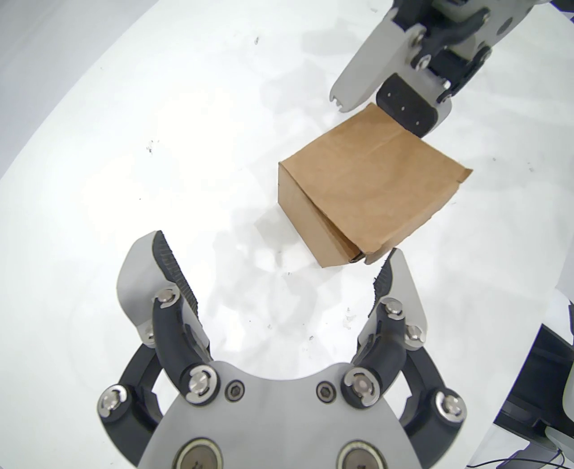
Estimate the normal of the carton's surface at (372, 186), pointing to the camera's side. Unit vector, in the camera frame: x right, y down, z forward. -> (-0.10, -0.36, -0.93)
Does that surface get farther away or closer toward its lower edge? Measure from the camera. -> closer
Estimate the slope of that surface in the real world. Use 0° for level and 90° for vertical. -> 15 degrees
